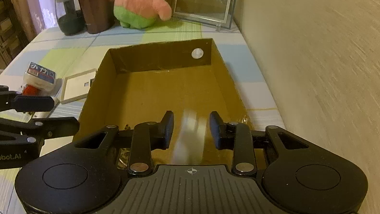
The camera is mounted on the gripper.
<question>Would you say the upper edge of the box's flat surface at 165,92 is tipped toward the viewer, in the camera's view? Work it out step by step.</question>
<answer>Normal (right, down, forward): [-0.02, -0.64, -0.77]
Result: No.</answer>
